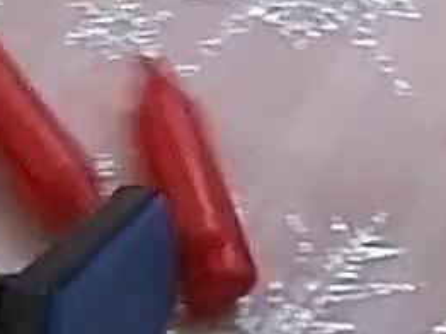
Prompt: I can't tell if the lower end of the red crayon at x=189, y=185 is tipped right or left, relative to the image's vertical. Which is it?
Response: Right

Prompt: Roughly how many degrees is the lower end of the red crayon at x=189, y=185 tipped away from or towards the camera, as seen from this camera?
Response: 38 deg towards

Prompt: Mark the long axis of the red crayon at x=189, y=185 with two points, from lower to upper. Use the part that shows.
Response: x=235, y=310 and x=146, y=59

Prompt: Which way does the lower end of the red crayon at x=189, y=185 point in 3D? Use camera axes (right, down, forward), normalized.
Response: [0.27, 0.74, -0.62]

